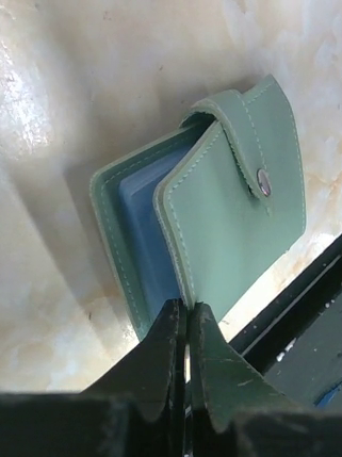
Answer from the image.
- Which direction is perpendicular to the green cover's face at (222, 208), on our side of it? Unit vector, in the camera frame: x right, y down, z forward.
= (0.83, 0.03, -0.56)
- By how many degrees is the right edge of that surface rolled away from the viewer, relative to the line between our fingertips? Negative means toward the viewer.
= 58
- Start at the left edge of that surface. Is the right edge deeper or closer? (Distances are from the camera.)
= Deeper
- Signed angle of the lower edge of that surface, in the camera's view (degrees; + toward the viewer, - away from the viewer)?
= -2
